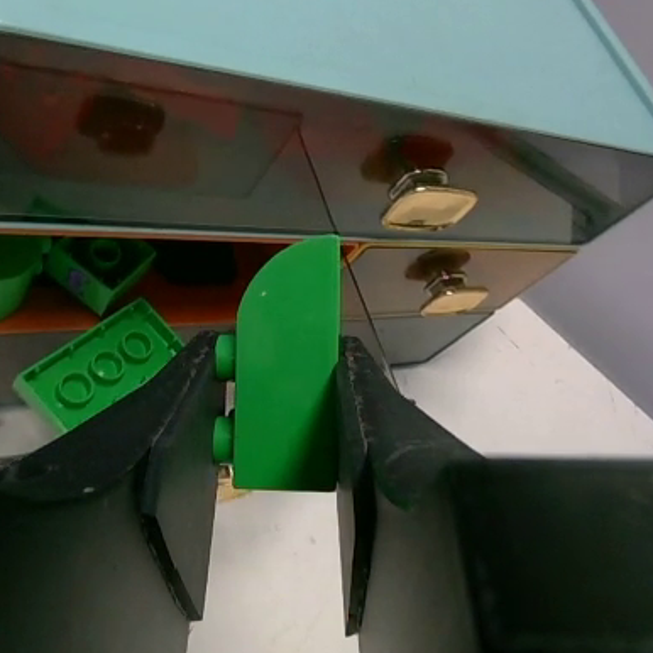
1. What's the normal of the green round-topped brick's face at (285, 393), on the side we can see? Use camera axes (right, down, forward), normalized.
x=0.05, y=-0.08, z=-1.00
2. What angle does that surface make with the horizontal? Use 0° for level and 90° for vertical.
38°.
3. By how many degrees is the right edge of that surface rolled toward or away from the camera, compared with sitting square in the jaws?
Away from the camera by 1°.
